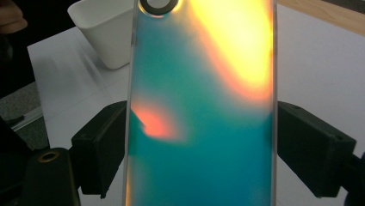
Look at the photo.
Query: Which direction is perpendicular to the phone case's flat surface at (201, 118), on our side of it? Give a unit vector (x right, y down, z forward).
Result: x=0.01, y=-0.06, z=-1.00
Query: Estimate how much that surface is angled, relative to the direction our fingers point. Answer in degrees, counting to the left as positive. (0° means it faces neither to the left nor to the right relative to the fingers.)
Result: 0
